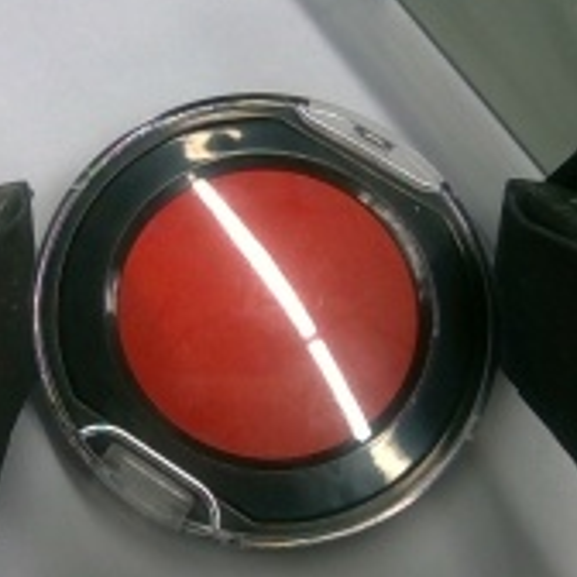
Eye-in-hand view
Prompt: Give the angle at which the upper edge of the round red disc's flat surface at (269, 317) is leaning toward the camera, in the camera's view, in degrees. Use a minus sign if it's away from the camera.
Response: -12

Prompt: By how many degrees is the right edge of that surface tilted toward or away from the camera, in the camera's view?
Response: Away by 6 deg

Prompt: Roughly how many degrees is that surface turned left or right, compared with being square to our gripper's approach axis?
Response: Right by 2 deg

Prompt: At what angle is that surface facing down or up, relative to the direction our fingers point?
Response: Up by 35 deg

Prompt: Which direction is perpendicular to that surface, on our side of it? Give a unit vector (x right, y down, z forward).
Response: x=0.13, y=-0.25, z=-0.96

